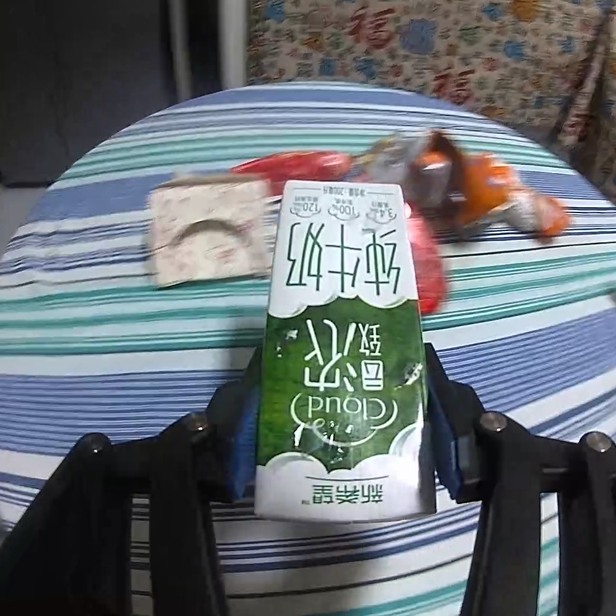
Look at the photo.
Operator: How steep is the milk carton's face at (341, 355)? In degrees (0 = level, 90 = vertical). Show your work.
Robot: Normal (right, down, forward): x=-0.04, y=-0.42, z=-0.91
Up: x=0.03, y=-0.56, z=-0.83
Result: 10 degrees
